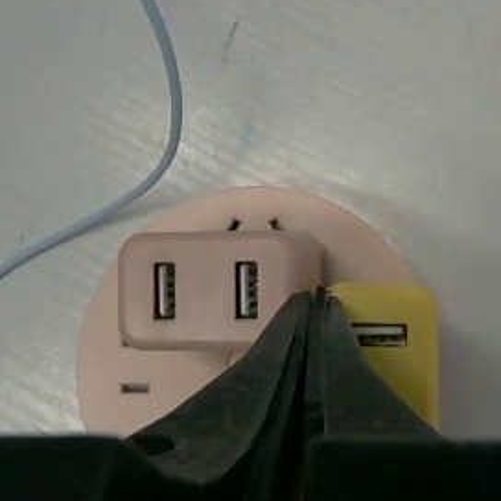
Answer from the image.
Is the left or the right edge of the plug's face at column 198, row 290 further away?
left
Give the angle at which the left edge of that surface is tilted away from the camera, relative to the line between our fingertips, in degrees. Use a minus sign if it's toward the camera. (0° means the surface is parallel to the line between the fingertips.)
5
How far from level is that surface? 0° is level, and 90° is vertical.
3 deg
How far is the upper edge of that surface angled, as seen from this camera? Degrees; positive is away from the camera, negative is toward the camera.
1
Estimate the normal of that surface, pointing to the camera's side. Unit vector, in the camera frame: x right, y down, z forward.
x=-0.23, y=-0.06, z=-0.97
